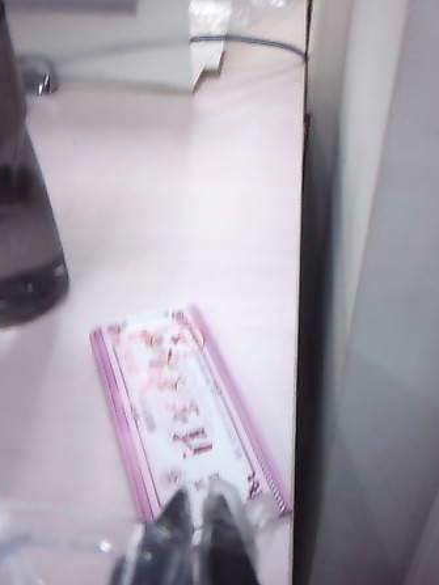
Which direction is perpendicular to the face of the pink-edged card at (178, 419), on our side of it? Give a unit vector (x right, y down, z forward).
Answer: x=-0.02, y=-0.72, z=-0.69
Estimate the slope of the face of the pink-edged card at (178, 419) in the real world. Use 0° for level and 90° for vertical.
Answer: 2°
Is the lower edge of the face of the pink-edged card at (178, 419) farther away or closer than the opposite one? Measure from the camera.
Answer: closer
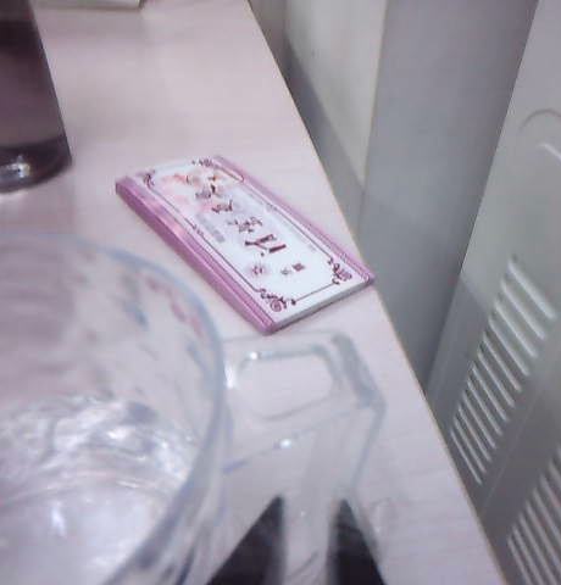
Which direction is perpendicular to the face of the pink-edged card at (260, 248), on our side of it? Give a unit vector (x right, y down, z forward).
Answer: x=0.03, y=-0.73, z=-0.68
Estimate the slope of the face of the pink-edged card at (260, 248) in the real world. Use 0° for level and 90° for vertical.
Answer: 2°
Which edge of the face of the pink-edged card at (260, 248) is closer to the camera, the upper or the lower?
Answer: the lower edge
